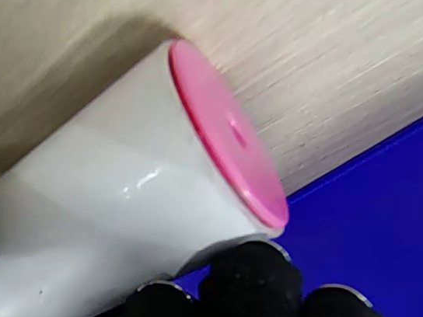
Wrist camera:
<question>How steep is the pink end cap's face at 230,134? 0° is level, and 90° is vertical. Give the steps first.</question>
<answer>Normal (right, down, forward): [0.85, -0.44, -0.30]
Up: [0.31, 0.81, -0.49]
Result: 87 degrees</answer>
